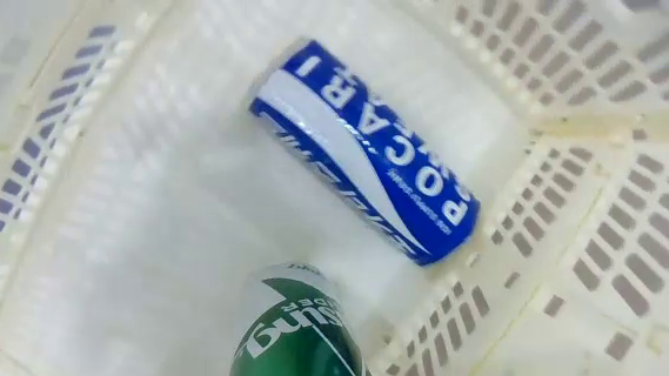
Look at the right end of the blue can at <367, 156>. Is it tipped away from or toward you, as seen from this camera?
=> away from me
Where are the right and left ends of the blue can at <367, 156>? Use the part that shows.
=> <456, 249> and <272, 70>
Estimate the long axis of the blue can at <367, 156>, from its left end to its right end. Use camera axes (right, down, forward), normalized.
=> (0.72, 0.68, 0.17)
